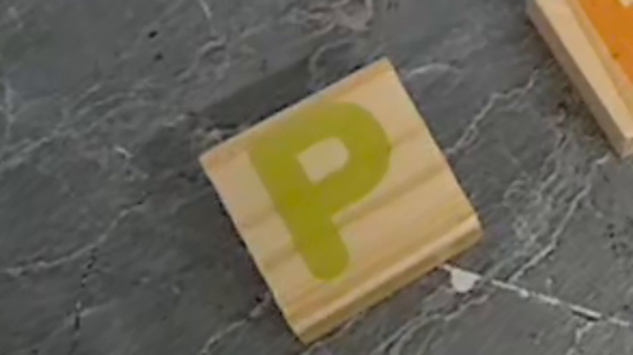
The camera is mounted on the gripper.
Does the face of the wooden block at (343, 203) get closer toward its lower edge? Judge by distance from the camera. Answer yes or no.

Yes.

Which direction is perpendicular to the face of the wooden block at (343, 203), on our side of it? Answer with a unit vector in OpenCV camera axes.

x=-0.12, y=-0.22, z=-0.97

